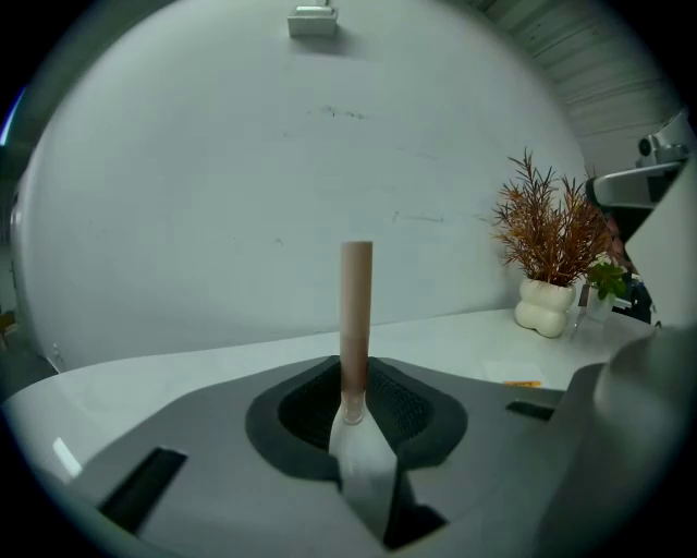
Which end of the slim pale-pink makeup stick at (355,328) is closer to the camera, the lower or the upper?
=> upper
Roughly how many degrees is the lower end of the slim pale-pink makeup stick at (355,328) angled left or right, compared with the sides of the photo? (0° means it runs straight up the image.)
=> left by 1 degree
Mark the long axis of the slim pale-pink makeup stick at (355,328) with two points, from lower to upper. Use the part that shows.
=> (352,423) and (357,242)
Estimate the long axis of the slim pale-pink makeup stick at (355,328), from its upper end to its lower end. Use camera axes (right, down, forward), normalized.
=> [-0.01, 0.98, 0.18]
